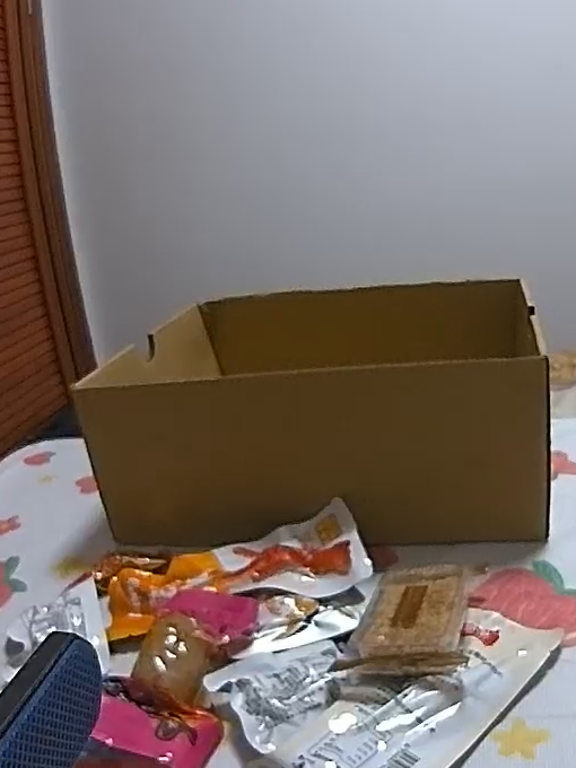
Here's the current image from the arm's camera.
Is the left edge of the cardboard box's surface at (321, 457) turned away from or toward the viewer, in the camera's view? Away
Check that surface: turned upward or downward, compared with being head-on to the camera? Down
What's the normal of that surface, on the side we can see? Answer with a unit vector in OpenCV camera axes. [-0.24, 0.38, -0.90]
